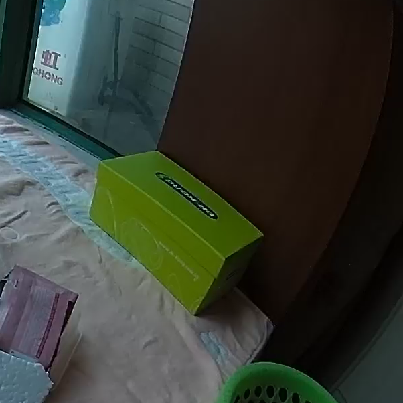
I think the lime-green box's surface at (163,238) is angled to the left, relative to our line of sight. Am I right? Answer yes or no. yes
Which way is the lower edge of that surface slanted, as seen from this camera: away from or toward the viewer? away from the viewer
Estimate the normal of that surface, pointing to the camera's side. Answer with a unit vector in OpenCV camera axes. x=-0.48, y=0.17, z=-0.86
